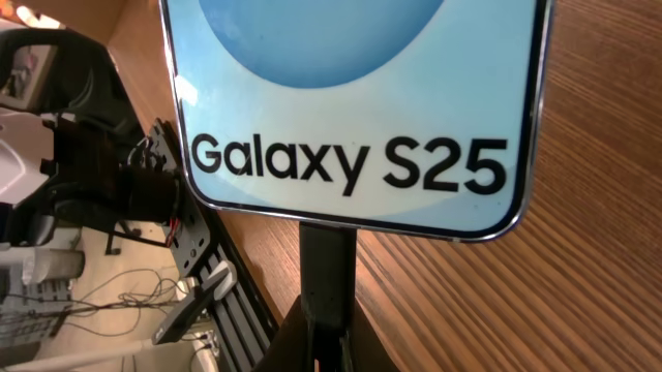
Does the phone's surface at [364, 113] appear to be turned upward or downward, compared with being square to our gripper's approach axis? Up
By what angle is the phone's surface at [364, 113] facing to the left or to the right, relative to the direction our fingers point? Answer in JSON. {"direction": "left", "degrees": 21}
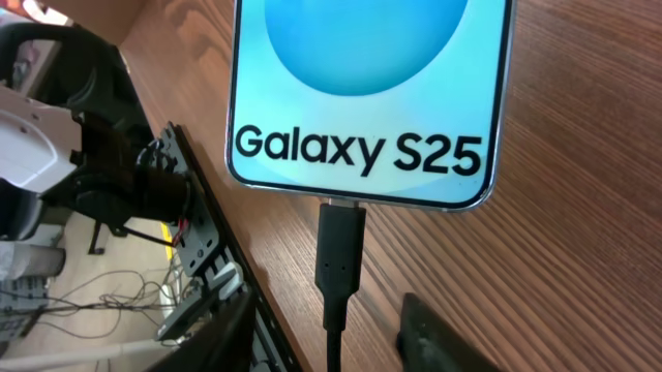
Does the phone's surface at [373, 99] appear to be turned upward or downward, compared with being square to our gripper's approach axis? Up
